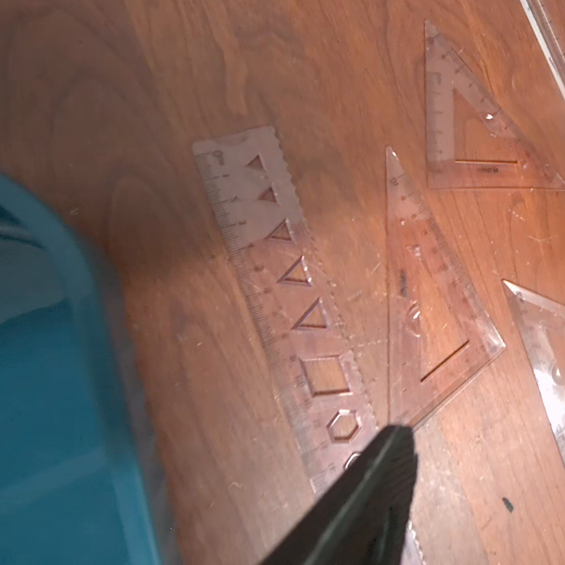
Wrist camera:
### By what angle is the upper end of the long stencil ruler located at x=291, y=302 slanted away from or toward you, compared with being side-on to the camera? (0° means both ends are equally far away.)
toward me by 5 deg

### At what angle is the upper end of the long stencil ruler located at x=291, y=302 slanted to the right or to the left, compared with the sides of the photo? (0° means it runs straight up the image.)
to the left by 19 deg

